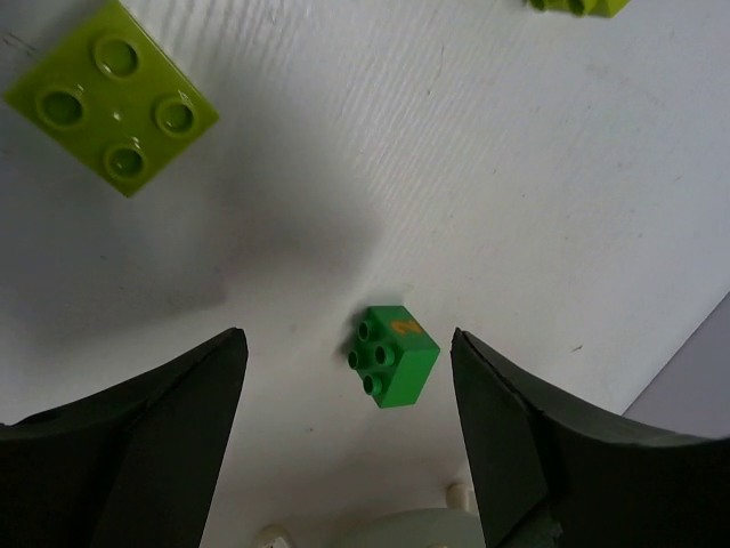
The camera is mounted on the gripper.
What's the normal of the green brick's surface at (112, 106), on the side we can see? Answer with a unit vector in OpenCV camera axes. [0.45, 0.51, -0.74]
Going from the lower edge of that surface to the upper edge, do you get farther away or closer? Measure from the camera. closer
